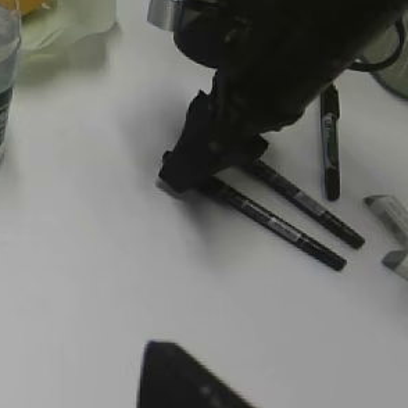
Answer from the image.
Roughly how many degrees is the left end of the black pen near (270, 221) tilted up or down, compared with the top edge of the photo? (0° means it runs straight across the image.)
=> 32° up
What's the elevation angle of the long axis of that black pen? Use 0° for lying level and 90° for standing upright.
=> 1°
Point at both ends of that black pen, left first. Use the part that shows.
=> (202, 179) and (343, 266)
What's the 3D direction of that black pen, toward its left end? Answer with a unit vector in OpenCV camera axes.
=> x=-0.82, y=-0.55, z=0.12
